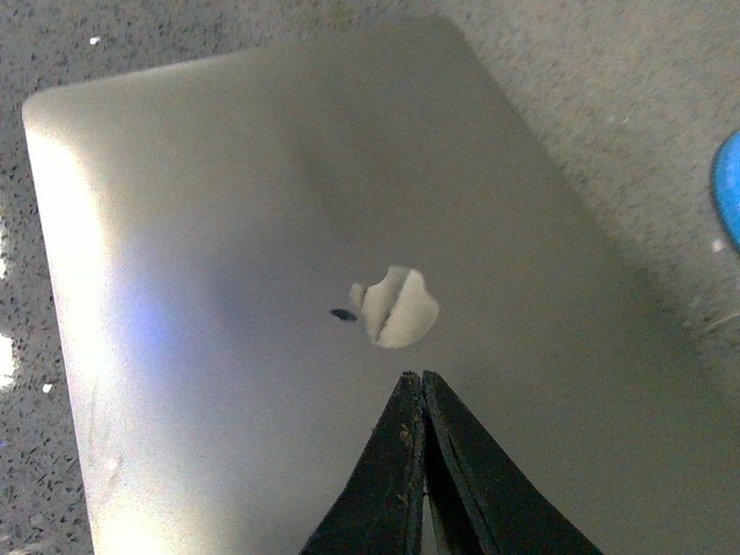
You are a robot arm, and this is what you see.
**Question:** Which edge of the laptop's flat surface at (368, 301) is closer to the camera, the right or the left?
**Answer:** left

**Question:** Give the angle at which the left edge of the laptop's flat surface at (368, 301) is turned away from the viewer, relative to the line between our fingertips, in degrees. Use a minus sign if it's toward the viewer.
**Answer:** -8

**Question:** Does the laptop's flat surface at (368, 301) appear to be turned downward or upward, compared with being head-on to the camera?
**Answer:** up

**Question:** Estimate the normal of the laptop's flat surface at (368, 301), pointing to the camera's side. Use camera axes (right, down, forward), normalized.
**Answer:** x=0.14, y=-0.46, z=-0.87

